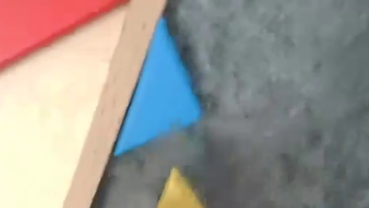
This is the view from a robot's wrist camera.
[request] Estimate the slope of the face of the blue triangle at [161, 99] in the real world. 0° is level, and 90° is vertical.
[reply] 4°
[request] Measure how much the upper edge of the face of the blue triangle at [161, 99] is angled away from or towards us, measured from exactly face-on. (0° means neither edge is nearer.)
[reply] 8° towards us
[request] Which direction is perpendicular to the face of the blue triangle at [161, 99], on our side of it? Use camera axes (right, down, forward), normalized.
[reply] (0.03, 0.16, -0.99)
